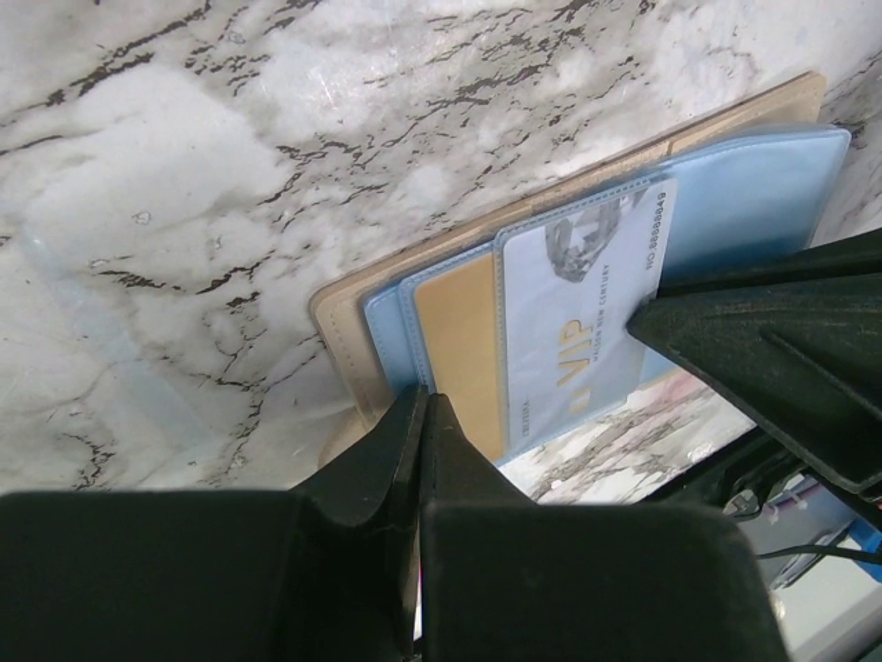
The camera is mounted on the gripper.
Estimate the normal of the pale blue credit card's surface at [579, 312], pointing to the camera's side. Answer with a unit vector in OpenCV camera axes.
x=0.41, y=0.57, z=-0.71
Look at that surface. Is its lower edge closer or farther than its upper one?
farther
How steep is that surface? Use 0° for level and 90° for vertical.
2 degrees
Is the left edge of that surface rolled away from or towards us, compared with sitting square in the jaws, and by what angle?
25 degrees towards
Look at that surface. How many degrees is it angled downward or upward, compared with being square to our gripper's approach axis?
10 degrees up
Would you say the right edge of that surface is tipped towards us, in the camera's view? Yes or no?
no
